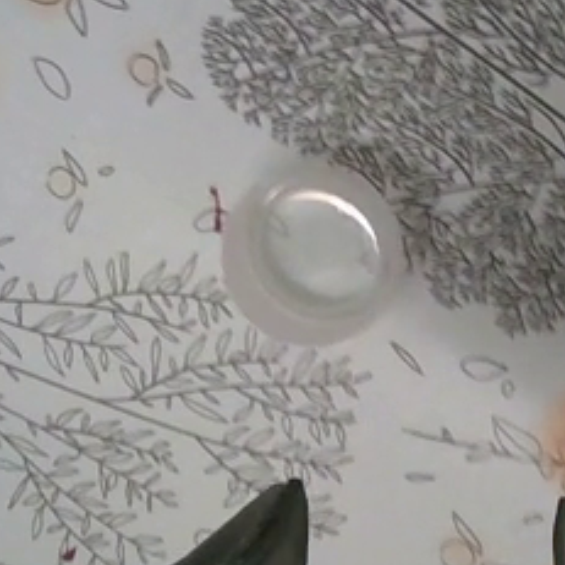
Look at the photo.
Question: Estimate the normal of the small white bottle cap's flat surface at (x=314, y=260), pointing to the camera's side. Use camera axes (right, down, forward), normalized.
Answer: x=-0.28, y=0.29, z=-0.92

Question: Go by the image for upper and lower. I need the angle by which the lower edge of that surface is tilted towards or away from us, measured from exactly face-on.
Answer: 16 deg away

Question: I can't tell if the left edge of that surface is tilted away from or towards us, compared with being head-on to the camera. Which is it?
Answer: Away

